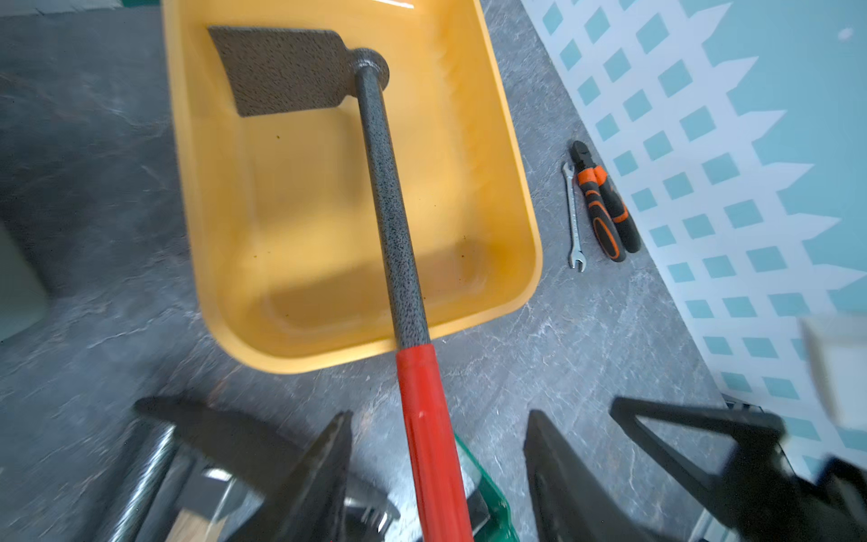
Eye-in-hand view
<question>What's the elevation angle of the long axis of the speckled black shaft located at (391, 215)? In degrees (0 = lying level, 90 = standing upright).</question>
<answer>10°</answer>
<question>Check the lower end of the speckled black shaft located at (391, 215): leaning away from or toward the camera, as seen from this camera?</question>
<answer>toward</answer>
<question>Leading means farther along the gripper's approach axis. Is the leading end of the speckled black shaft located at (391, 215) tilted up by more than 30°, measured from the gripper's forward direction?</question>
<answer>yep</answer>
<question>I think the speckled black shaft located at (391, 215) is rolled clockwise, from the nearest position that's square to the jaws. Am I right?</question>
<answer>nope</answer>
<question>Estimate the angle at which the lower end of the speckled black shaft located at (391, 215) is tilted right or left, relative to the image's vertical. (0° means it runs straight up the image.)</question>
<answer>right by 10°</answer>
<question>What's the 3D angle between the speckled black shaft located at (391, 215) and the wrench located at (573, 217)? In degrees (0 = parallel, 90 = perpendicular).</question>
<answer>13°</answer>
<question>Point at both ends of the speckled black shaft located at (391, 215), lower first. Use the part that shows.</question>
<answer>(415, 346) and (364, 65)</answer>
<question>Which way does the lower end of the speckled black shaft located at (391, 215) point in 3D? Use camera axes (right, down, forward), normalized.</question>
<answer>x=0.22, y=0.93, z=-0.28</answer>
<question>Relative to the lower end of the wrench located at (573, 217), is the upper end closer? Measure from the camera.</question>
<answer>nope</answer>
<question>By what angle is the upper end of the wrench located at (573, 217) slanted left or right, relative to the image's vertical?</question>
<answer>left by 6°</answer>
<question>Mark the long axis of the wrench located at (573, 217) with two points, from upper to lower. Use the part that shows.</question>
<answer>(567, 160) and (578, 271)</answer>
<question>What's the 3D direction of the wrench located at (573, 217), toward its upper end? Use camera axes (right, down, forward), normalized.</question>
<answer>x=0.00, y=-0.98, z=0.20</answer>
